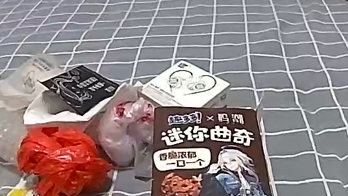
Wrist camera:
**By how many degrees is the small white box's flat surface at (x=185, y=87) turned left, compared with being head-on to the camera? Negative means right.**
5

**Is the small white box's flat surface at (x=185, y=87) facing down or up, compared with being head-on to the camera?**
Up.

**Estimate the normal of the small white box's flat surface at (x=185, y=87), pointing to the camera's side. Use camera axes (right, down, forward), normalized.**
(-0.08, -0.76, -0.65)

